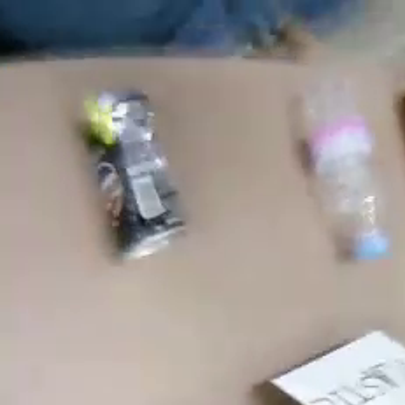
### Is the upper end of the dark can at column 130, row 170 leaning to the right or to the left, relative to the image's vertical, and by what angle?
14 degrees left

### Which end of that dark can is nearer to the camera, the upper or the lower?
lower

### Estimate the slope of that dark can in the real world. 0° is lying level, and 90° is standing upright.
2 degrees

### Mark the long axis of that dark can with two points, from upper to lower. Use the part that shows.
column 112, row 89 and column 153, row 251

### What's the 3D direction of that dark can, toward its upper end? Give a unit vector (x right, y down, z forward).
x=-0.31, y=-0.94, z=0.16

